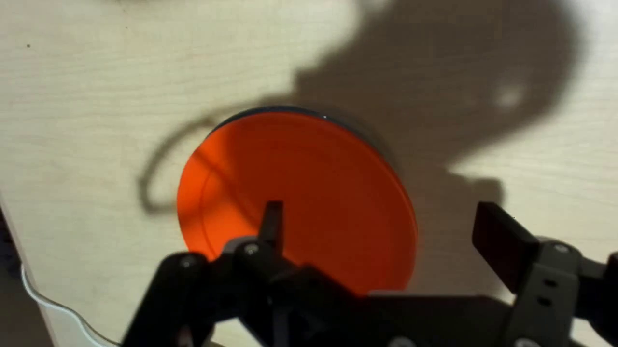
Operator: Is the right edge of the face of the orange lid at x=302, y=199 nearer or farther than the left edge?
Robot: Nearer
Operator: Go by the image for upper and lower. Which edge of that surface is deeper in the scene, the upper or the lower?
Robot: The lower edge
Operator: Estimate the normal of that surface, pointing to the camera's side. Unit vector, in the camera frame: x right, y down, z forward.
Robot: (-0.24, 0.38, -0.89)
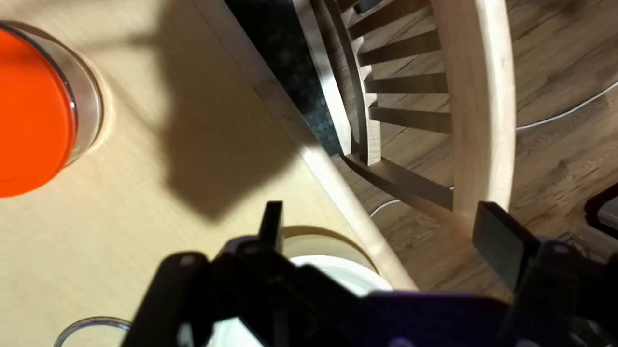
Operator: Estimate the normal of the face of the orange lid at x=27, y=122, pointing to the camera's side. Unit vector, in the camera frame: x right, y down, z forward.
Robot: (0.13, 0.30, -0.95)
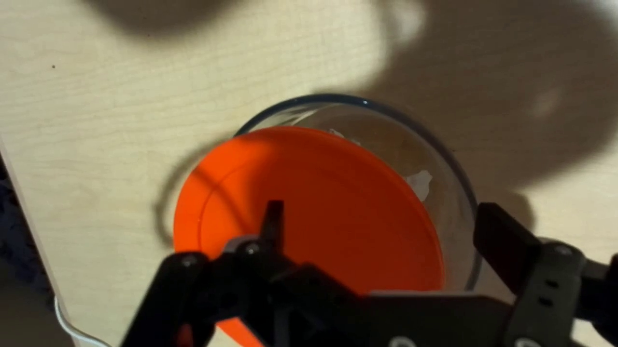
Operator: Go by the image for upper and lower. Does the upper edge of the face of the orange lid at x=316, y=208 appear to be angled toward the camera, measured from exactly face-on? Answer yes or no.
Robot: Yes
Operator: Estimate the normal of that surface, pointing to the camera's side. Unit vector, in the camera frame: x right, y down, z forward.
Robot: (-0.32, 0.25, -0.92)
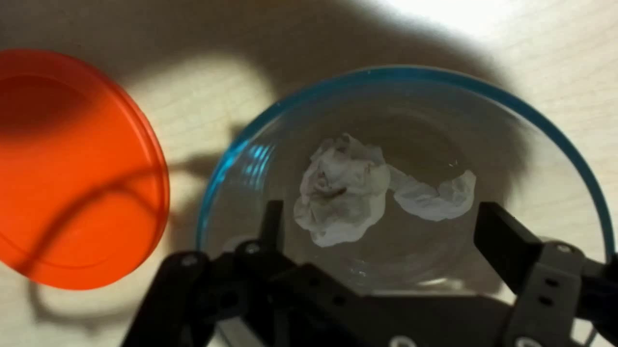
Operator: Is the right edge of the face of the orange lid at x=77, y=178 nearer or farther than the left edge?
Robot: Nearer
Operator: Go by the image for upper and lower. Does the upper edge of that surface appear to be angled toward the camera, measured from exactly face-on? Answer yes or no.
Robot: Yes
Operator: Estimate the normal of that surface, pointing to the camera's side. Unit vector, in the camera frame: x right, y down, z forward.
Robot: (-0.17, 0.26, -0.95)
